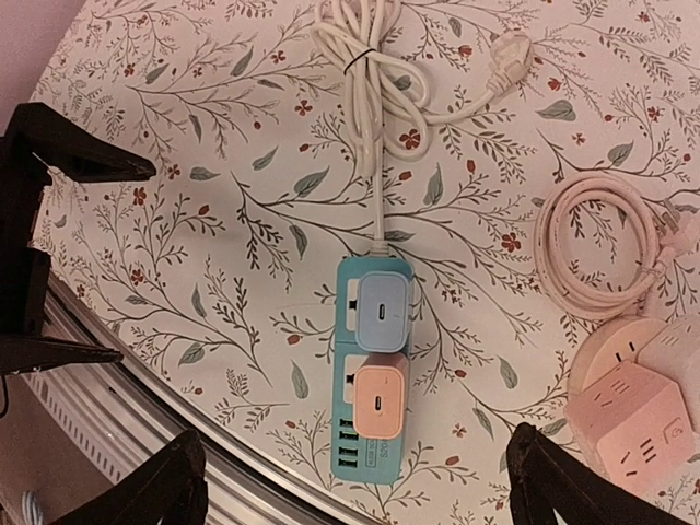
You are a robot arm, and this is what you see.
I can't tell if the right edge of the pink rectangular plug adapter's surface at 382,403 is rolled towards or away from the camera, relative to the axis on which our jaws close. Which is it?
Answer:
towards the camera
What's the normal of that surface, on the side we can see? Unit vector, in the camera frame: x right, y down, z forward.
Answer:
x=-0.19, y=-0.06, z=-0.98
